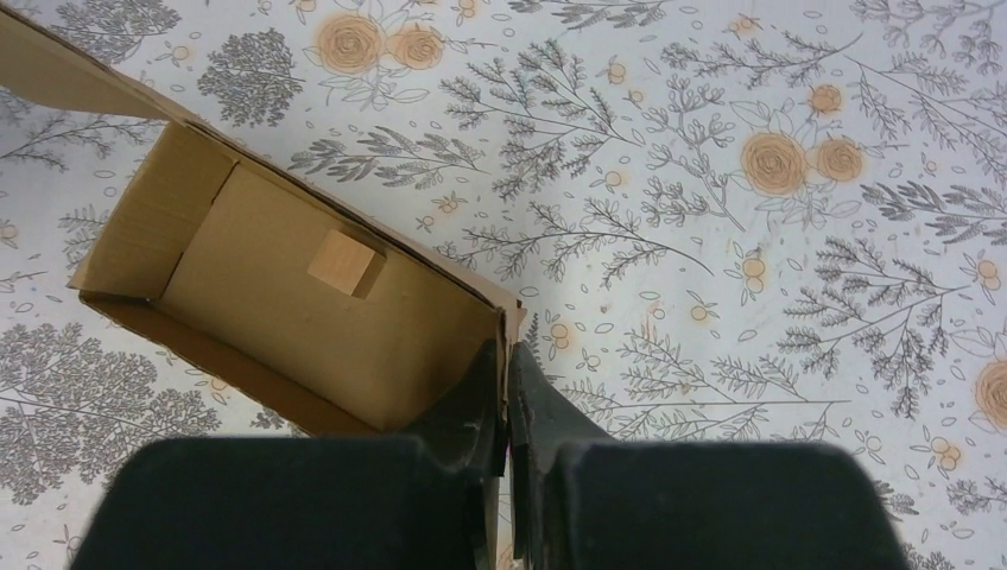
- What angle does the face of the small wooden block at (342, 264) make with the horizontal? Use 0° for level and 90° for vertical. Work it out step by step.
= Normal (right, down, forward): x=-0.07, y=0.02, z=-1.00
Up: x=0.03, y=-0.18, z=-0.98
Result: 13°
